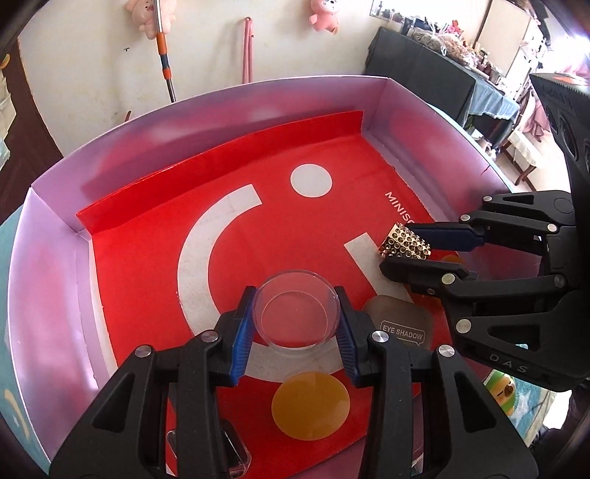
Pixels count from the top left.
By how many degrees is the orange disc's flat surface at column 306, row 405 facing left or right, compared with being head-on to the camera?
11 degrees right
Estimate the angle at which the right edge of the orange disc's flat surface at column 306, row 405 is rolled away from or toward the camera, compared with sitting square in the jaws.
6 degrees away
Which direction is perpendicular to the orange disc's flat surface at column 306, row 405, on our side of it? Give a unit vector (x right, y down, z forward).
(0.13, -0.45, -0.88)
